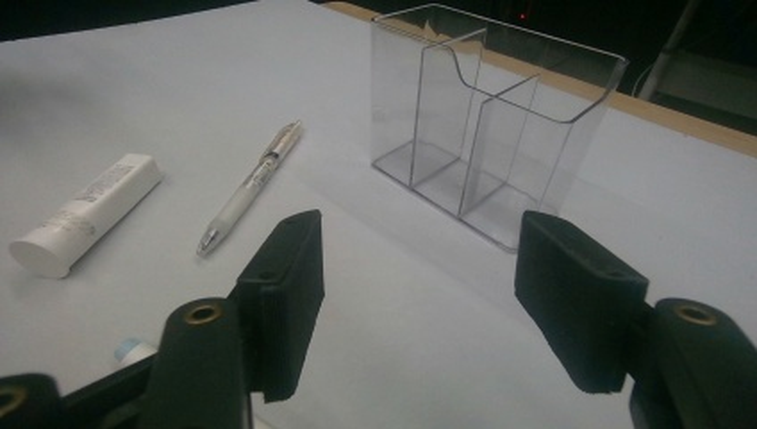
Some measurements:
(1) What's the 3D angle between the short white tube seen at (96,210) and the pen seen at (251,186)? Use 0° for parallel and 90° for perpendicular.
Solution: 7°
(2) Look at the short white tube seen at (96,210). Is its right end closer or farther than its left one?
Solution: farther
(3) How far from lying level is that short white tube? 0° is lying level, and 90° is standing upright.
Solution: 3°
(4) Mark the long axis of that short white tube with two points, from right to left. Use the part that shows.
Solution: (153,158) and (28,269)
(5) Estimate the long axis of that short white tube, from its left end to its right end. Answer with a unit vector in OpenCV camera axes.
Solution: [0.12, -0.62, 0.78]
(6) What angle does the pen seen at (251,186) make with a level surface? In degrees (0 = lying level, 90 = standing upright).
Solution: 0°
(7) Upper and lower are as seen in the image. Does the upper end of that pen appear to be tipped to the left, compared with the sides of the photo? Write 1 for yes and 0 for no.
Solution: 0
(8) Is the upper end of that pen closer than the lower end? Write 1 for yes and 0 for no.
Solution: 0
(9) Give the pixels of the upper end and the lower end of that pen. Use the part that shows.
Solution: (300,122) and (199,254)
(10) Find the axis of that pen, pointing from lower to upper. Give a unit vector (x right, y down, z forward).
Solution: [0.22, -0.65, 0.73]
